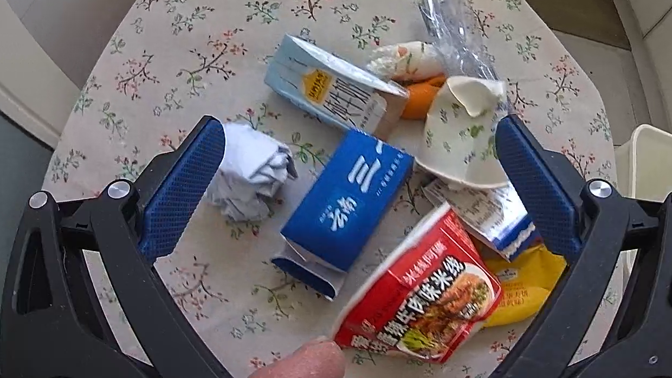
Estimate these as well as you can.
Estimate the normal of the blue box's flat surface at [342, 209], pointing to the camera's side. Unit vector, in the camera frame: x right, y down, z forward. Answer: (0.07, -0.18, -0.98)
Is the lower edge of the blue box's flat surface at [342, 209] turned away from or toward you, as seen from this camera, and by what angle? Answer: Toward by 7 degrees
